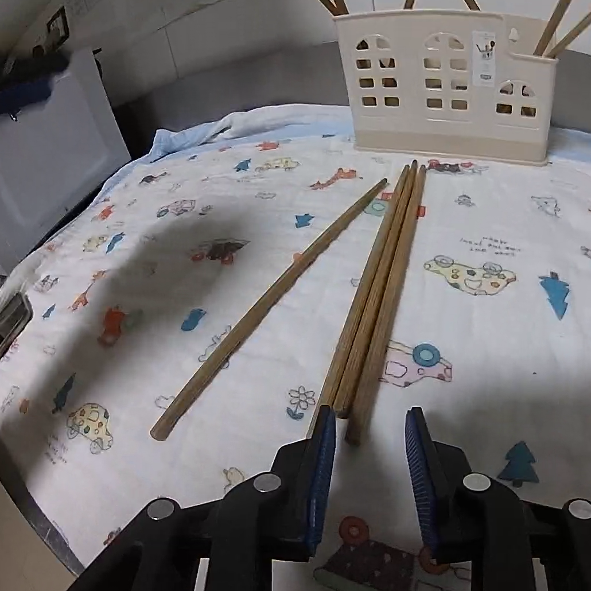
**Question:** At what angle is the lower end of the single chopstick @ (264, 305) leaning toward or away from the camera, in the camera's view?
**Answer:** 30 degrees toward the camera

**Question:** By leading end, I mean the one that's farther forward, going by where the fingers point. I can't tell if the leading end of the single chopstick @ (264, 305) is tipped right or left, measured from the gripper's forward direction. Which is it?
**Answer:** right

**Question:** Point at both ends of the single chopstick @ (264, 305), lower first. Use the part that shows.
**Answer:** (155, 440) and (387, 179)

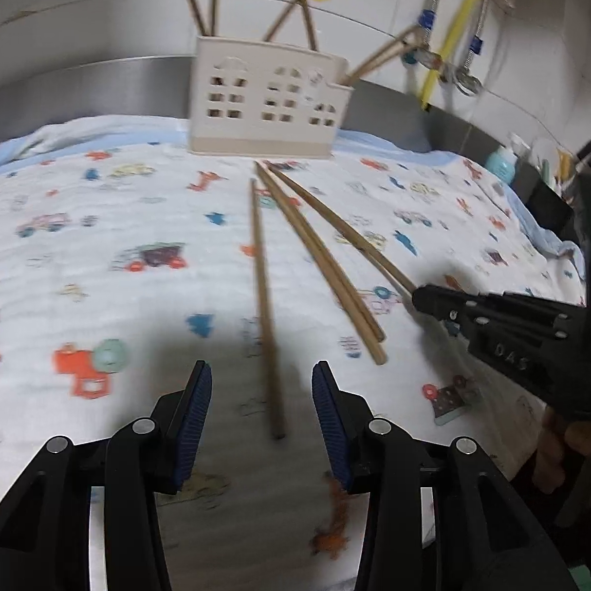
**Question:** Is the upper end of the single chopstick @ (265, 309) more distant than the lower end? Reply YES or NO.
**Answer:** YES

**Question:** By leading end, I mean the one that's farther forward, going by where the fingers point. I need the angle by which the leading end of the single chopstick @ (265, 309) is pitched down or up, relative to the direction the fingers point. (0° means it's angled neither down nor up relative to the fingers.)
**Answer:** 34 degrees up

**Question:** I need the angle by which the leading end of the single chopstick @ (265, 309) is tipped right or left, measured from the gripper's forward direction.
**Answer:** 5 degrees left

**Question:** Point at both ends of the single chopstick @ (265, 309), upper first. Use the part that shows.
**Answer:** (252, 178) and (277, 440)

